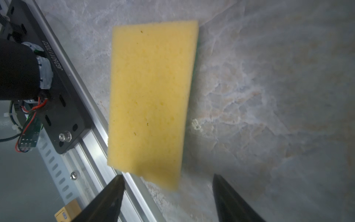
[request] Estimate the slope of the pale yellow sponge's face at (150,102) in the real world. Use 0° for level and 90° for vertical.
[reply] 1 degree
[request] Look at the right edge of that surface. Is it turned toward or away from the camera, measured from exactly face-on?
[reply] toward
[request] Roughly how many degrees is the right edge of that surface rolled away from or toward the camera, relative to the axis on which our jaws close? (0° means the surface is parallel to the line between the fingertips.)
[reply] 21 degrees toward
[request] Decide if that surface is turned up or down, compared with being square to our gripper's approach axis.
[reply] up
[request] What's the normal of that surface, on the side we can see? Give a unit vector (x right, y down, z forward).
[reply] x=-0.29, y=0.07, z=-0.96
